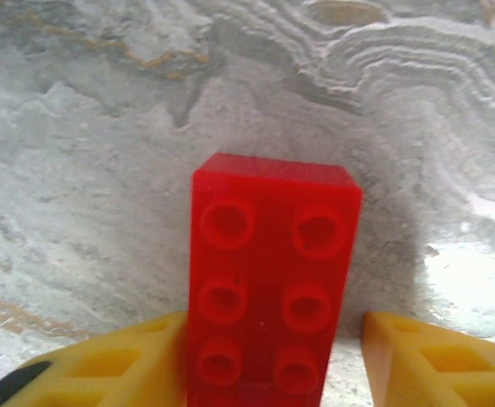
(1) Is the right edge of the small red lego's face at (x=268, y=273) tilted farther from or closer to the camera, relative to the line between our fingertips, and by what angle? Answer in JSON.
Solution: {"direction": "closer", "degrees": 1}
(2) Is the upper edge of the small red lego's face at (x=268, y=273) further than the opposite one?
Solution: no
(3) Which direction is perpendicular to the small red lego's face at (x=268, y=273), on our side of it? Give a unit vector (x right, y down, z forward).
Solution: [-0.11, 0.30, -0.95]
